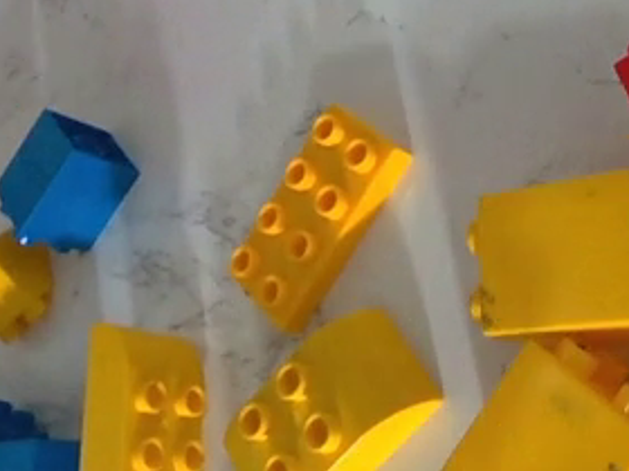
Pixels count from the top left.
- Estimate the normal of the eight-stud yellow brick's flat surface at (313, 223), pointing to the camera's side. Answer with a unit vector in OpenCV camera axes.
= (-0.60, -0.19, -0.78)
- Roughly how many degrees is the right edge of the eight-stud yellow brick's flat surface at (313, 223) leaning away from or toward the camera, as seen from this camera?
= toward the camera by 38°
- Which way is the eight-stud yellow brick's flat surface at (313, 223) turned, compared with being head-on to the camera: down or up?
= up
